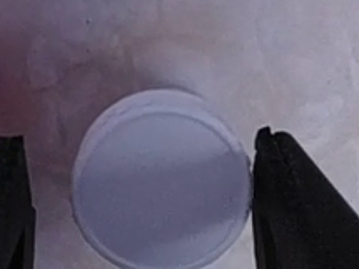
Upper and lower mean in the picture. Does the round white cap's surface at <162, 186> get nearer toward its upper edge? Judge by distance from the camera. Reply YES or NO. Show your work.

Normal (right, down, forward): [0.06, 0.17, -0.98]
Result: YES

